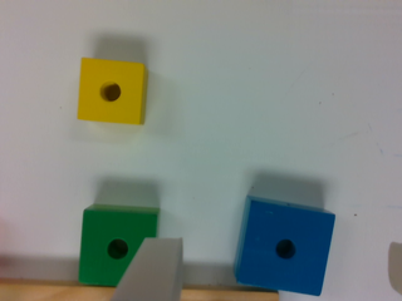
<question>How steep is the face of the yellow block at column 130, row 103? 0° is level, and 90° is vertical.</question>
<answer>1°</answer>
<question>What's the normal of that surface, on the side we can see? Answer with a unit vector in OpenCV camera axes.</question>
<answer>[0.01, 0.05, -1.00]</answer>
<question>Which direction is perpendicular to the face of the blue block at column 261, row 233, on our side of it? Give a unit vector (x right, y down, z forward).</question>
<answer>[0.02, 0.05, -1.00]</answer>
